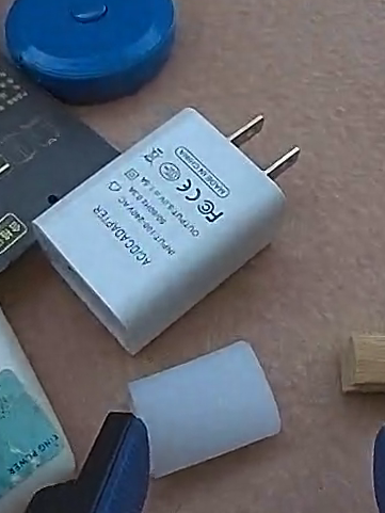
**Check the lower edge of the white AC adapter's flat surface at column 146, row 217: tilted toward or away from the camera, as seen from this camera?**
Toward

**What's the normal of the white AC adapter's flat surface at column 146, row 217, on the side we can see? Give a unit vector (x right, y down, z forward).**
x=0.03, y=-0.40, z=-0.92

